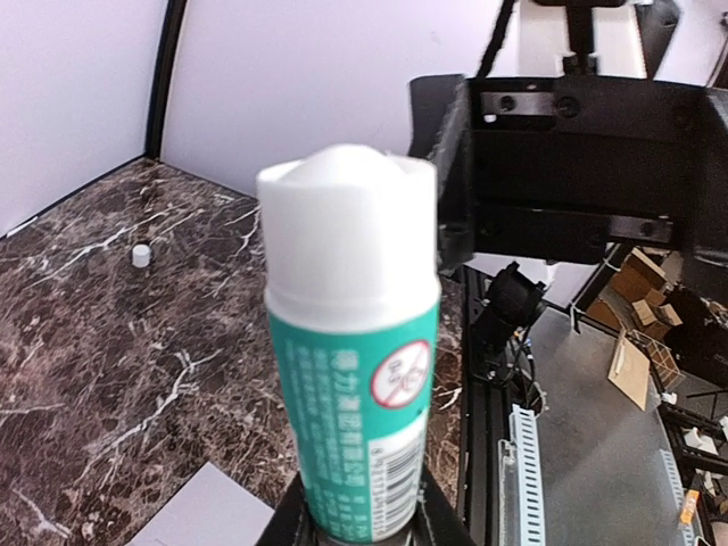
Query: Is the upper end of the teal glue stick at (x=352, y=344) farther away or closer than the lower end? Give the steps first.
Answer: Ends: upper (x=340, y=145); lower (x=366, y=542)
Axis, lower to upper (right, down, forward): [-0.04, -0.92, -0.39]
Result: closer
